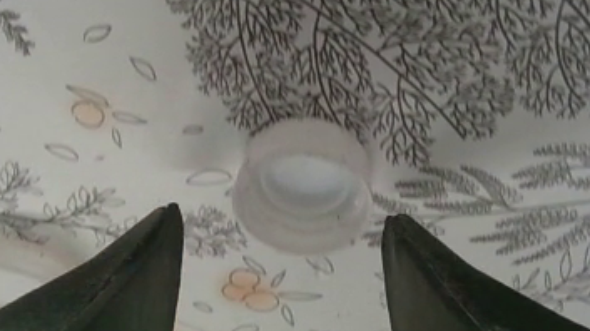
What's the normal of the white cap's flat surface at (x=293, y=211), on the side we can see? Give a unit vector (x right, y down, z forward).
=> x=-0.01, y=0.54, z=-0.84
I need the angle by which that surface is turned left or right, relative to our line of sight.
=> 1° left.
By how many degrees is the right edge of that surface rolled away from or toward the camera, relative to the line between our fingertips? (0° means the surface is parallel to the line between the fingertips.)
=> 1° toward.
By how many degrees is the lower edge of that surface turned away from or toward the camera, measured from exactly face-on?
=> 37° away.
